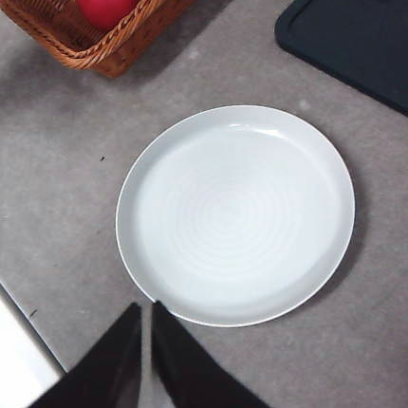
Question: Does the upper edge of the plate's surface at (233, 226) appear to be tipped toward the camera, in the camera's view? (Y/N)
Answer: N

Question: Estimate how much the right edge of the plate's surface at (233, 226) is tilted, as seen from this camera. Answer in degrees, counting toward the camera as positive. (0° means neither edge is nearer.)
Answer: 10

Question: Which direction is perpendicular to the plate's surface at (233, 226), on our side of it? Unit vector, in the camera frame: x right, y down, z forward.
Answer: [-0.23, -0.36, -0.91]

